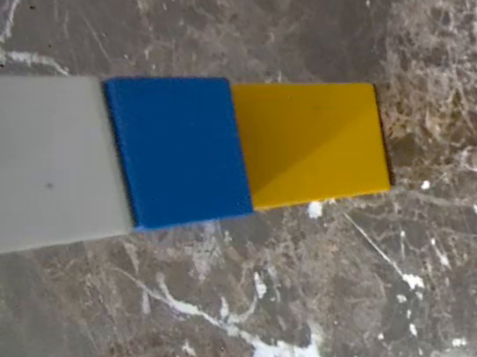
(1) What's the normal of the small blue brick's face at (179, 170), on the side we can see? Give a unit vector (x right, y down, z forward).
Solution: [0.37, 0.05, -0.93]
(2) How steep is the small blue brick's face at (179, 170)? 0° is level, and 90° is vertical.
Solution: 88°
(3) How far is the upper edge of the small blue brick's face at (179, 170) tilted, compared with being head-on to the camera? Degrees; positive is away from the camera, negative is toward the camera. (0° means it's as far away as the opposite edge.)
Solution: -2
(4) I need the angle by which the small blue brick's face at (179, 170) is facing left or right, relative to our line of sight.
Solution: 19° right
